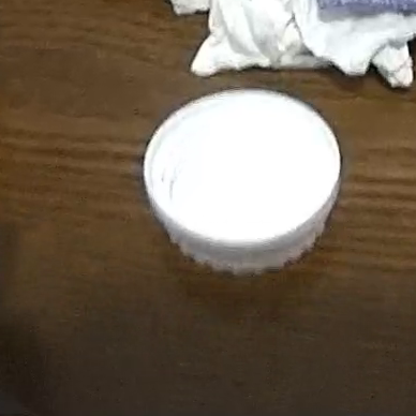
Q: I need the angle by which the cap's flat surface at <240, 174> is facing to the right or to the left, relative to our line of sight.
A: To the left by 4°.
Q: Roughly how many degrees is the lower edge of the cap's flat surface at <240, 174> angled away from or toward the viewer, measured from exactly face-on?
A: Toward the viewer by 38°.
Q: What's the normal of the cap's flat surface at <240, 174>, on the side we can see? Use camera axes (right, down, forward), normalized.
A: [-0.09, -0.58, -0.81]
